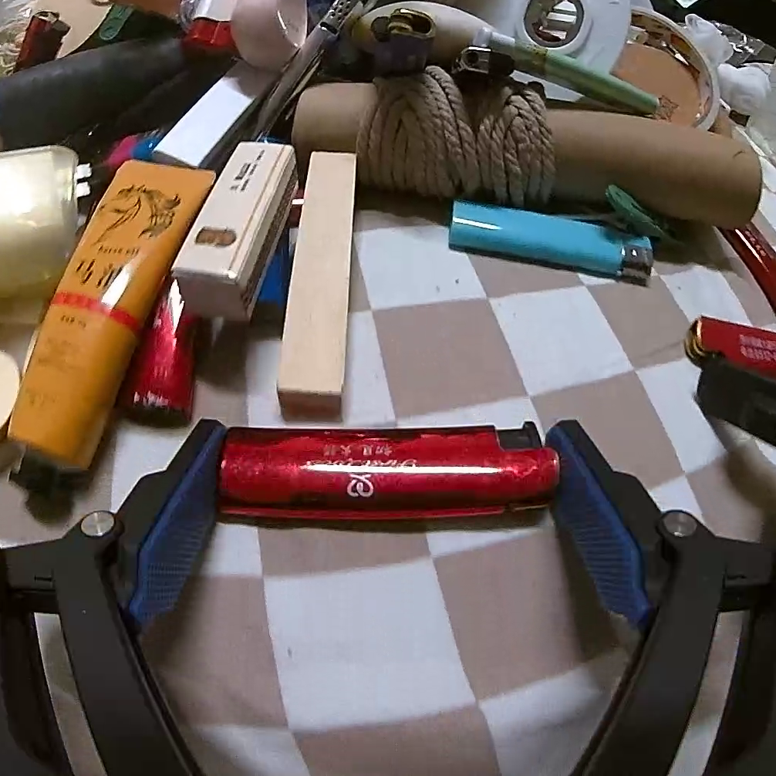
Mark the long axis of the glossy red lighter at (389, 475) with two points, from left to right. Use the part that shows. (219, 472) and (558, 463)
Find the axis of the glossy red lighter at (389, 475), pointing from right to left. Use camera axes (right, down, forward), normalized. [-1.00, 0.02, -0.02]
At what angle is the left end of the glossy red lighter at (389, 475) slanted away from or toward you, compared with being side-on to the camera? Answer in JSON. {"direction": "toward", "degrees": 1}
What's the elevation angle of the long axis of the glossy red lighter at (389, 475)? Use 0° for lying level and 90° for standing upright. 4°
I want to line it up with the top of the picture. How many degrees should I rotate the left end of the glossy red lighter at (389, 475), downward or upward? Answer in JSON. {"turn": "up", "degrees": 2}
